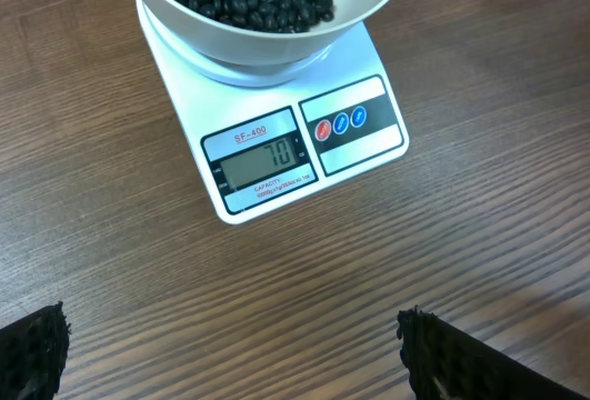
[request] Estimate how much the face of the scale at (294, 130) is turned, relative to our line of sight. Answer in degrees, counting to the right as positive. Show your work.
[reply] Normal (right, down, forward): x=0.31, y=-0.02, z=-0.95
Result: 18
